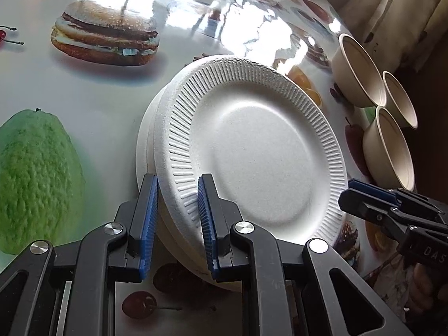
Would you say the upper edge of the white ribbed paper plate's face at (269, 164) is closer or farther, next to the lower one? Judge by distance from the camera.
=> farther
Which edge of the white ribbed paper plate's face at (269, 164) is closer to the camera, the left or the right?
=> left
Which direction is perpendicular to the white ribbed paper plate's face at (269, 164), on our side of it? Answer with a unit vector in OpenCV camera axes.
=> (0.51, -0.28, -0.82)
